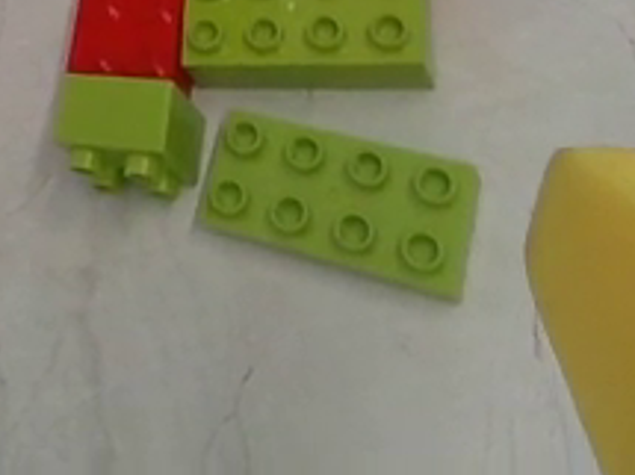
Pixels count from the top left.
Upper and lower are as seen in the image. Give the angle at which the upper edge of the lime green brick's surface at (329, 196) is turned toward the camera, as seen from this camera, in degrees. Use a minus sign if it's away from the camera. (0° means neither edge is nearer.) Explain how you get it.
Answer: Normal (right, down, forward): (-0.18, -0.23, -0.96)
Result: -15
